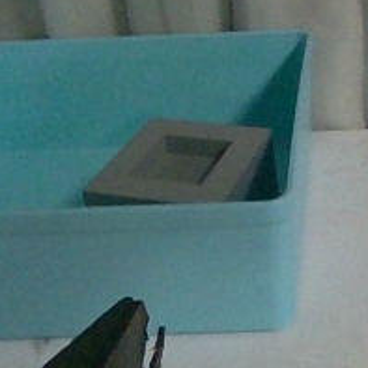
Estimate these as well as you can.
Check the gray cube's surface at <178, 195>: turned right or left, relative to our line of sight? left
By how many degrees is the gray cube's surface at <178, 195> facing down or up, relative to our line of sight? up by 54 deg
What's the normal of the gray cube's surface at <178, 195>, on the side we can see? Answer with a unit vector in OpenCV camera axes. (-0.15, -0.80, -0.58)
